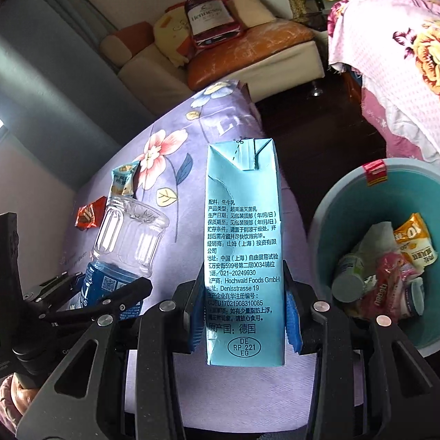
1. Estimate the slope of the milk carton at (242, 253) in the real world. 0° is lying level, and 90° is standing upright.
13°
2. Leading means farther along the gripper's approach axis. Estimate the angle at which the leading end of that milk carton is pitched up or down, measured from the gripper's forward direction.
60° up
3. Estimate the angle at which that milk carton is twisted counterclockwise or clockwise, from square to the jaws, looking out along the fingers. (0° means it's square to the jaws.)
1° counterclockwise
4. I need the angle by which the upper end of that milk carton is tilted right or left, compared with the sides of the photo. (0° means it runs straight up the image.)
0°
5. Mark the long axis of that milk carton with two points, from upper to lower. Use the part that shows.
(242, 138) and (243, 368)
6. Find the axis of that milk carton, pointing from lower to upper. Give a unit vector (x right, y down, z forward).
(0.02, -0.97, 0.23)
